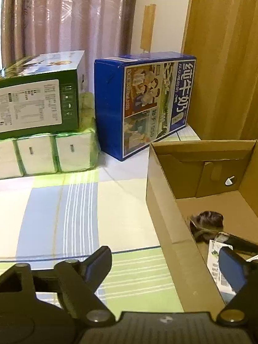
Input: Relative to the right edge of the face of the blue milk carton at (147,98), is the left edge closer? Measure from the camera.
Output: yes
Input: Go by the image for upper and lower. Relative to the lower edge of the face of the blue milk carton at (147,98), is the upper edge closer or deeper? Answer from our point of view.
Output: closer
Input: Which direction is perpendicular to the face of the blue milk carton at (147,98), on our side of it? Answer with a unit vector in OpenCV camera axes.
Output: [0.72, 0.41, -0.56]
